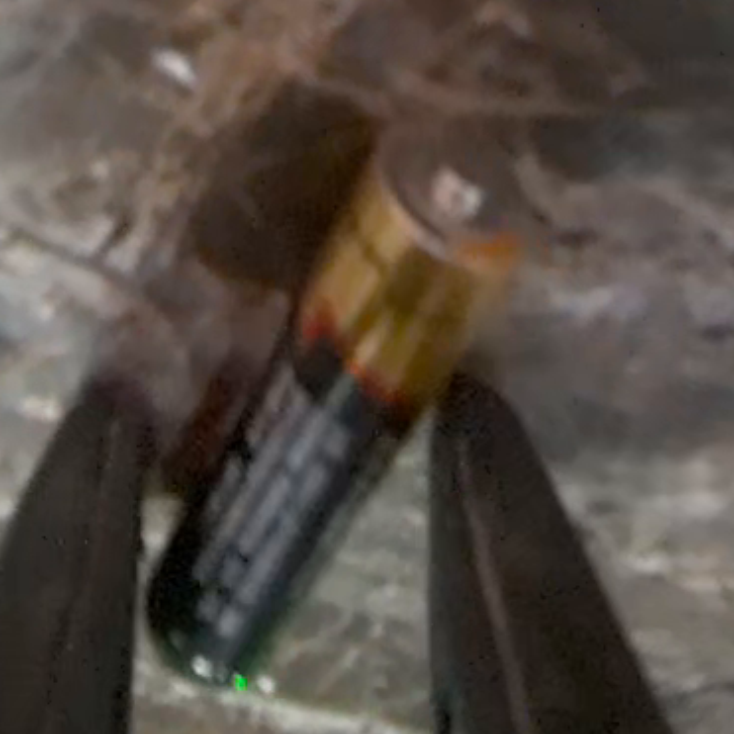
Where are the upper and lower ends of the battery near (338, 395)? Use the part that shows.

(482, 158) and (175, 662)

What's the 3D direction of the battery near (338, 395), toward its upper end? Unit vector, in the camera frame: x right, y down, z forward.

(0.46, -0.63, -0.62)

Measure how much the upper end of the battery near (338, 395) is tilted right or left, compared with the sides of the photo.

31 deg right

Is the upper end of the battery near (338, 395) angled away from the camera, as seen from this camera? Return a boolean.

False

